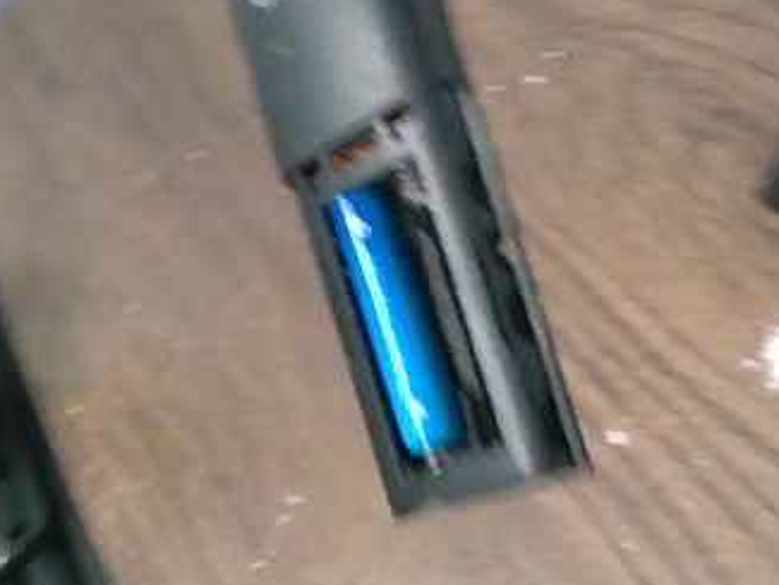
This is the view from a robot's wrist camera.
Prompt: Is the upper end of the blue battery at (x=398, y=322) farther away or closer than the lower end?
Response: Farther away.

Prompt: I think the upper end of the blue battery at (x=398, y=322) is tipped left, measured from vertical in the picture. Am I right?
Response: Yep.

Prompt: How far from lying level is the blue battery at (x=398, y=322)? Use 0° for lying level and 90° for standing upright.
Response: 19 deg.

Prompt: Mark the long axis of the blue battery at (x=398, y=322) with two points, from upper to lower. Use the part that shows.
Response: (x=357, y=188) and (x=438, y=452)

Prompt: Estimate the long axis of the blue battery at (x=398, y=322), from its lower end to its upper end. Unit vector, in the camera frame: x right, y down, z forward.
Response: [-0.29, -0.93, 0.23]

